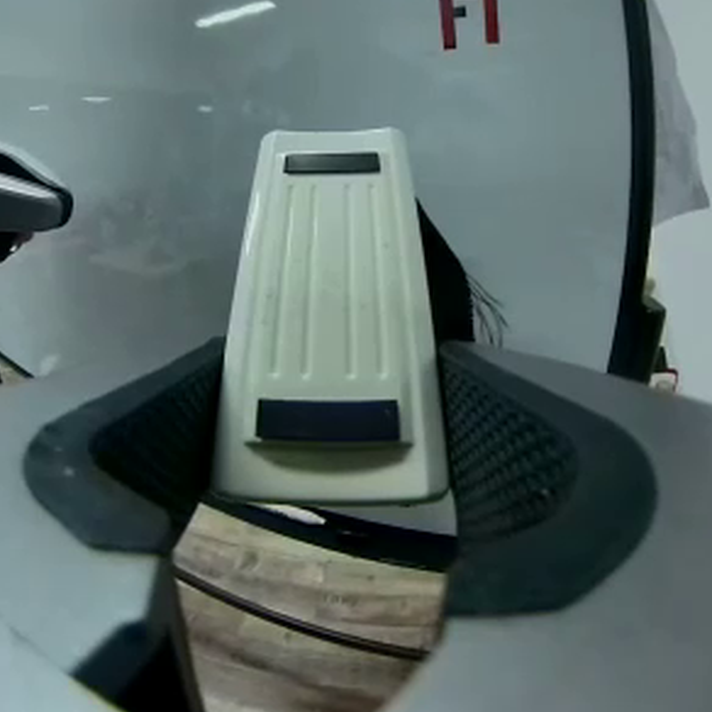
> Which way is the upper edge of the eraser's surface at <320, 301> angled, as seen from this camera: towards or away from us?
away from us
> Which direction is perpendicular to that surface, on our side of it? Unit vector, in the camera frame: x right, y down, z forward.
[-0.03, -0.22, -0.97]
